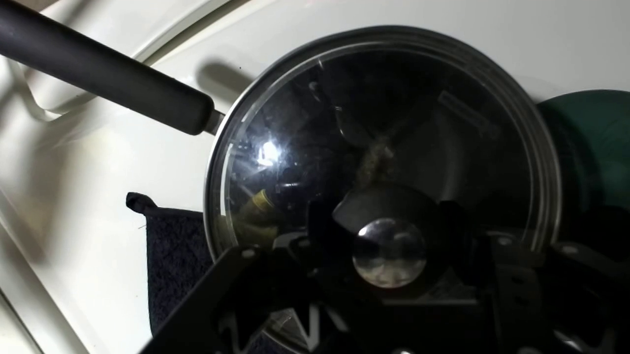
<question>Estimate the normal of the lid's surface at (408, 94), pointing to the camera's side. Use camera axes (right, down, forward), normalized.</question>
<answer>x=-0.06, y=0.16, z=-0.99</answer>
